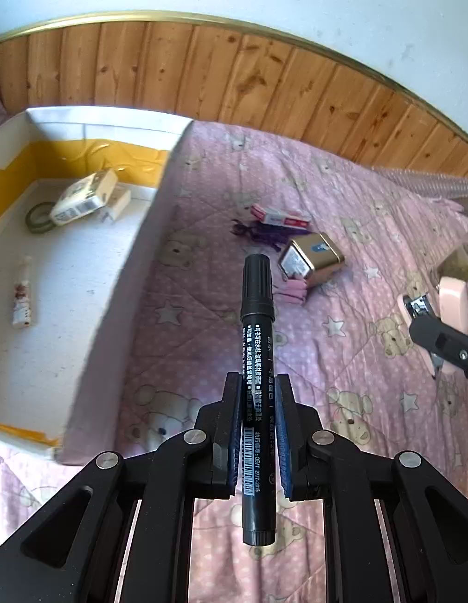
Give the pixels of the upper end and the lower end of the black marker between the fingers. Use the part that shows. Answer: column 257, row 253 and column 260, row 545
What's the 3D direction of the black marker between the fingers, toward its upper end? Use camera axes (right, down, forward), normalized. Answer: (0.02, -0.90, 0.43)
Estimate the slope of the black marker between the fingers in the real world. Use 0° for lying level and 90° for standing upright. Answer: 7°.
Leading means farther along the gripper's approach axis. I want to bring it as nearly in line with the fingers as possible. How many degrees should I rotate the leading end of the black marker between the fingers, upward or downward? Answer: Turn it down by 50°.
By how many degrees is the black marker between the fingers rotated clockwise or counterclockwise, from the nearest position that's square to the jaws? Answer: CCW by 1°.
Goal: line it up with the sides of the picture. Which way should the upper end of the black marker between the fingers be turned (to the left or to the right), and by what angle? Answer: Turn it right by 1°.
